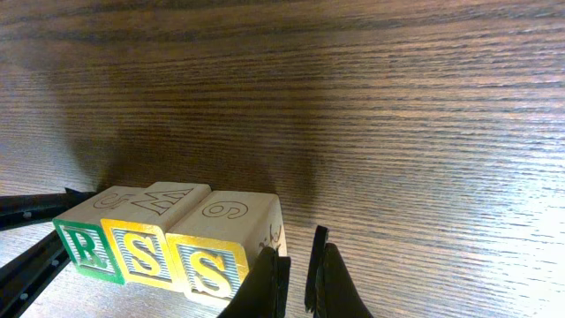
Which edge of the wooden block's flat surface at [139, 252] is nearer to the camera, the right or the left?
the right edge

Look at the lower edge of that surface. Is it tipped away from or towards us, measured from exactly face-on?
away from us

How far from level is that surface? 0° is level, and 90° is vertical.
0°

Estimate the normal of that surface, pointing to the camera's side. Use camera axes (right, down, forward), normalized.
x=-0.33, y=0.38, z=-0.87

